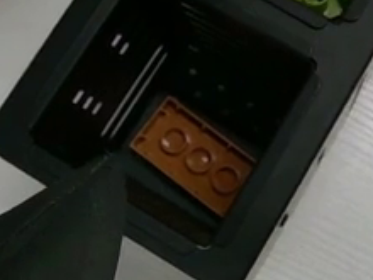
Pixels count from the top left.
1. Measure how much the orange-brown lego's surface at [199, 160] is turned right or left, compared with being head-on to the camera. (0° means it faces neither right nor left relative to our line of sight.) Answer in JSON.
{"direction": "left", "degrees": 3}
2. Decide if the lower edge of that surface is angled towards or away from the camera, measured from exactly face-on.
towards
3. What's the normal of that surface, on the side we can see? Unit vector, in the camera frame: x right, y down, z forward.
x=-0.07, y=-0.19, z=-0.98
